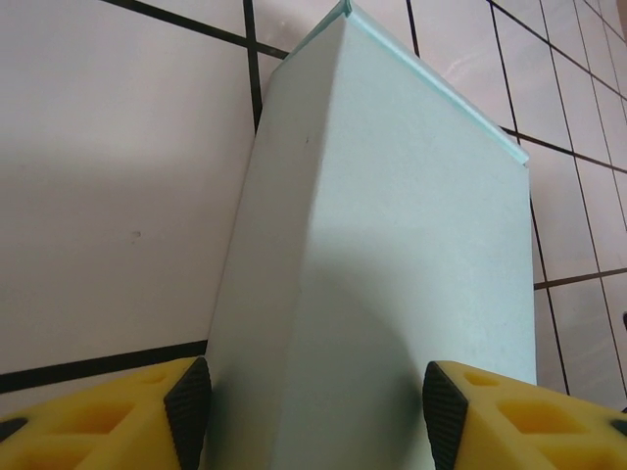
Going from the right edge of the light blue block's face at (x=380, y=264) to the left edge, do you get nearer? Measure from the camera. Yes
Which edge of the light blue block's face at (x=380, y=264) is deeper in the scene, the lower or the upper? The upper edge
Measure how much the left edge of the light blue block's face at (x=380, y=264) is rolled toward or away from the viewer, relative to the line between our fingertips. 37° toward the viewer
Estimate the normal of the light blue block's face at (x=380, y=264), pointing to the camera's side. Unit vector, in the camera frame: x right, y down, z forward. (0.60, -0.16, -0.78)
